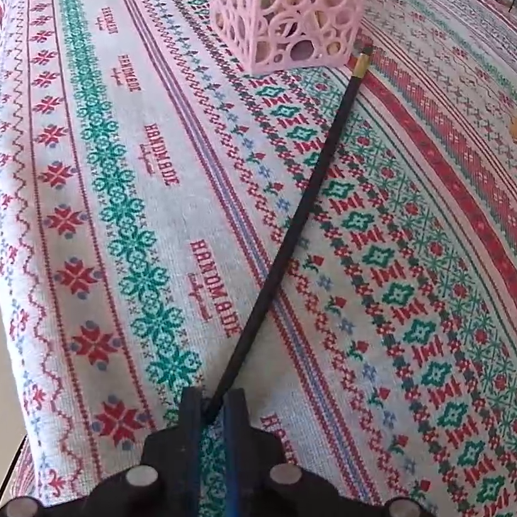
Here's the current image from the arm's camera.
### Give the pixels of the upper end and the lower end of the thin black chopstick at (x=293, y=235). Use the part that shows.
(x=369, y=45) and (x=206, y=424)

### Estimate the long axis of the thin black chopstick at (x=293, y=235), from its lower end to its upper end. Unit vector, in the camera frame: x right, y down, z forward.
[0.38, -0.80, 0.47]

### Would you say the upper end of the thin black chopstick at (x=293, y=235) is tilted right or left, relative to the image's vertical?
Right

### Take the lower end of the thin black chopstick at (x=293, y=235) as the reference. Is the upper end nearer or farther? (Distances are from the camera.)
Farther

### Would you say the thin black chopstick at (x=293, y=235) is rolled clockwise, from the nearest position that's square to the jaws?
Yes

